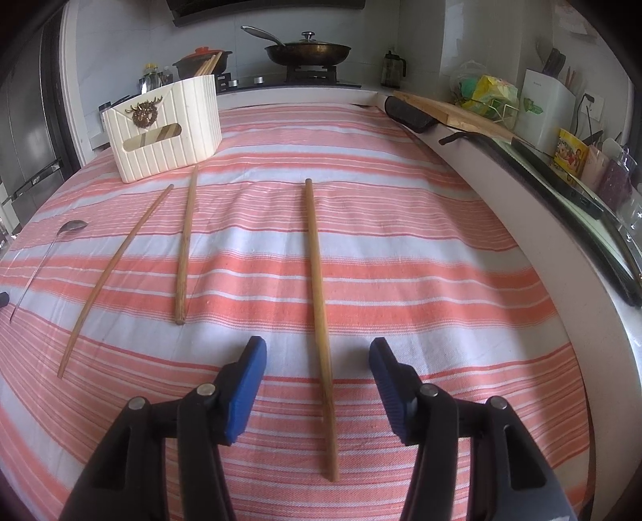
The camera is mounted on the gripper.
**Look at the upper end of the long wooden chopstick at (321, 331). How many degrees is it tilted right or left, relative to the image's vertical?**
5 deg left

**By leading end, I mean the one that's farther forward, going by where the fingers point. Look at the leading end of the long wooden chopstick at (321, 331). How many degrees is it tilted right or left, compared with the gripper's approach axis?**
5 deg left

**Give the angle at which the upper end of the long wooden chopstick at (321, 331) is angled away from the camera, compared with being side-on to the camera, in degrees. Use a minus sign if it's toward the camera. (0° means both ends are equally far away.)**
42

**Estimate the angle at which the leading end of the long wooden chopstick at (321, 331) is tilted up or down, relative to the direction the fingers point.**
35 deg up

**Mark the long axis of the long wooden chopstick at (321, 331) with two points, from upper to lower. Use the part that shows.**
(308, 178) and (334, 481)

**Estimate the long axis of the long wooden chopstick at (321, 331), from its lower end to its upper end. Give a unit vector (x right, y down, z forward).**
[-0.08, -0.72, 0.69]

